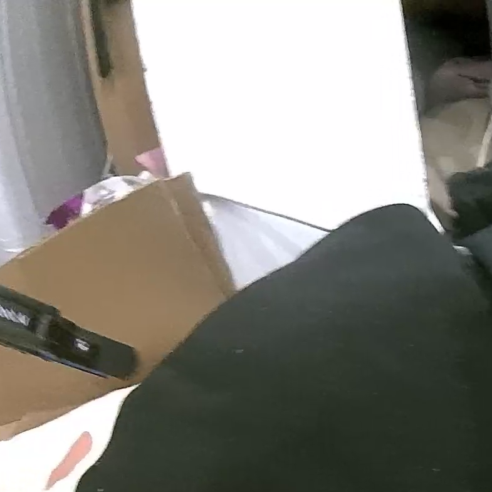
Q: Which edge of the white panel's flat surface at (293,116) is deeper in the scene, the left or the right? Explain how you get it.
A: Normal (right, down, forward): (-0.23, 0.25, -0.94)
Result: Left.
